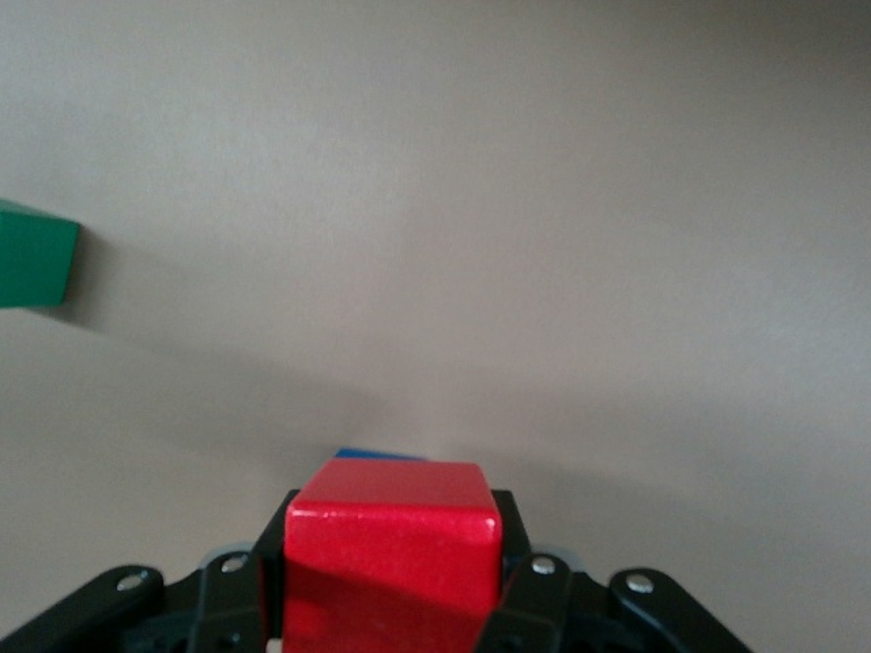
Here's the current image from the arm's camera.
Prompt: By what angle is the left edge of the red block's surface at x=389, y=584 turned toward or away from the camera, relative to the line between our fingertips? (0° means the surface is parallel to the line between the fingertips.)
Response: 0°

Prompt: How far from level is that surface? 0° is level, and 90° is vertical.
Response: 5°

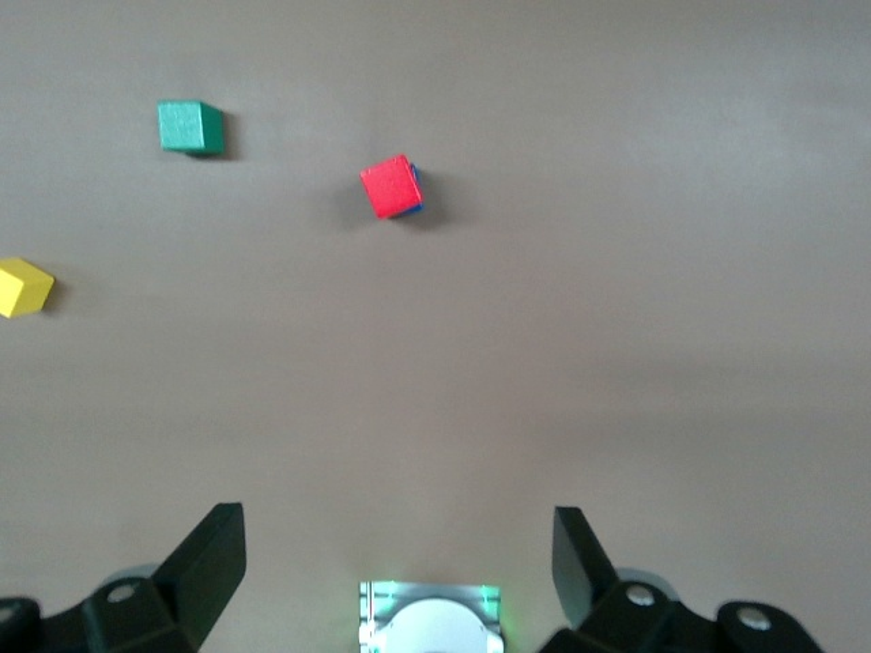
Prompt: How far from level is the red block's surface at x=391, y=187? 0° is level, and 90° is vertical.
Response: 12°

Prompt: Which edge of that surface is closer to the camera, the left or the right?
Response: right

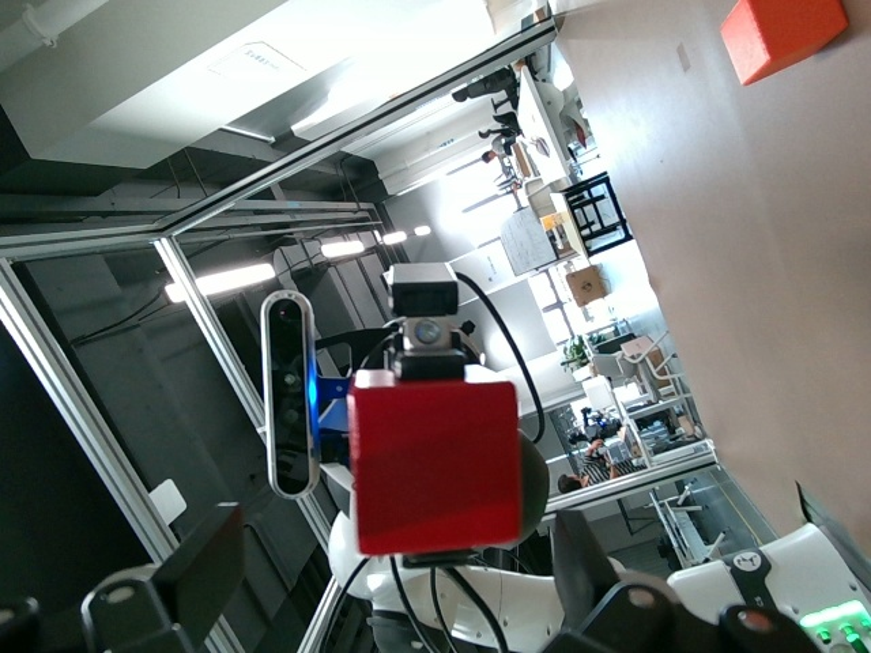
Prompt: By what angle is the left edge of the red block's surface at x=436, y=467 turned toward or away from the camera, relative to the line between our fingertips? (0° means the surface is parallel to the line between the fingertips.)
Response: 6° toward

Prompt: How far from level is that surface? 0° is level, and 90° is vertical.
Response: 73°

